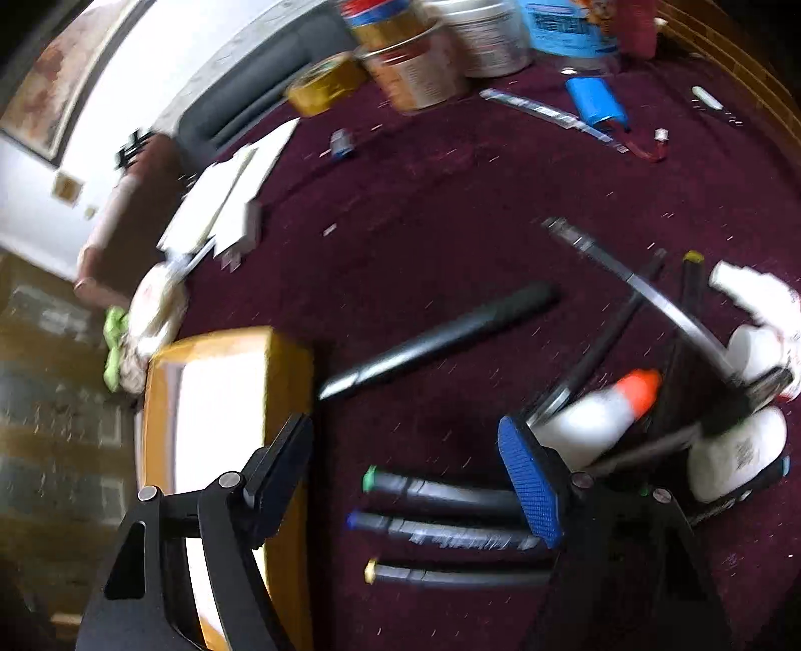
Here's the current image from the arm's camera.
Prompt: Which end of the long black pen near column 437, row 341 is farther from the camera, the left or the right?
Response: Left

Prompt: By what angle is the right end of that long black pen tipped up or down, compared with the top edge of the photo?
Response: Up by 24 degrees

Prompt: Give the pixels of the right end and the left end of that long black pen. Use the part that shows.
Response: column 557, row 288 and column 315, row 394

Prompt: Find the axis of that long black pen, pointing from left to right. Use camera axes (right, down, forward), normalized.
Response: x=0.87, y=-0.41, z=-0.29

